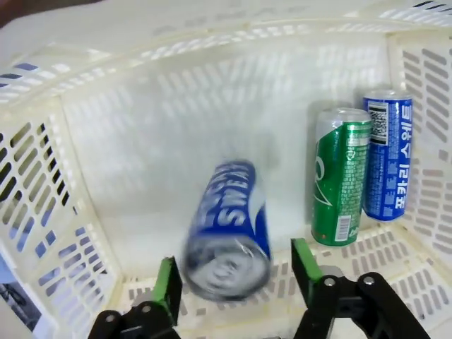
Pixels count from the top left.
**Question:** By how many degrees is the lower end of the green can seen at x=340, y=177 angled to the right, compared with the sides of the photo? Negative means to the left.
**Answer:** -4

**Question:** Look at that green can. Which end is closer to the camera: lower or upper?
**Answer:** upper

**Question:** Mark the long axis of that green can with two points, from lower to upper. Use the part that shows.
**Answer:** x=333, y=246 and x=342, y=107

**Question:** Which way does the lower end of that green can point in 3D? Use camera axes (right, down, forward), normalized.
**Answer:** (0.09, 0.95, 0.31)

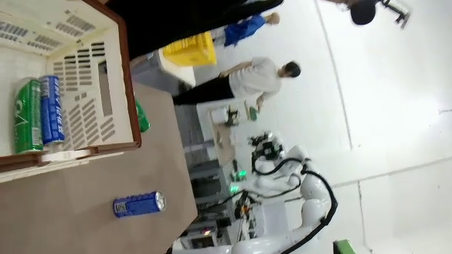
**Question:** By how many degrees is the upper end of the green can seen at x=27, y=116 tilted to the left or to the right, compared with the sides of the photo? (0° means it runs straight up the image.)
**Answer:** 1 degree right

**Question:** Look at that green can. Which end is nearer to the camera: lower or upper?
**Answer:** lower

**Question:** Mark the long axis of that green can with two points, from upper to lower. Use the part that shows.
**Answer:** x=29, y=79 and x=28, y=152

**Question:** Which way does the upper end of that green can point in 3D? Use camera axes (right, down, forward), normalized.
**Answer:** (-0.16, -0.96, 0.22)

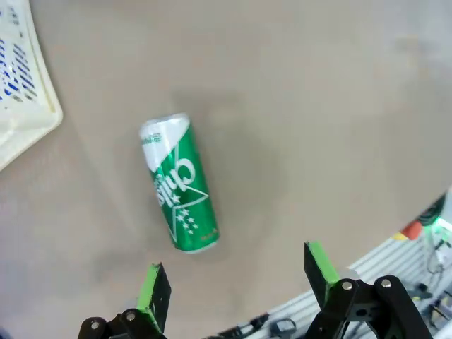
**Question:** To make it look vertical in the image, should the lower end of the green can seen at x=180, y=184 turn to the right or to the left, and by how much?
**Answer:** turn it 16 degrees left

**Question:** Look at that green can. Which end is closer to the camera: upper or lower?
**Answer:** upper

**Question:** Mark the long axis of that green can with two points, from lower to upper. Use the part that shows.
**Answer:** x=201, y=251 and x=161, y=117

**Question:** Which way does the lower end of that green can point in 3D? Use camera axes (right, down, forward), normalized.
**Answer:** (0.23, 0.94, 0.23)

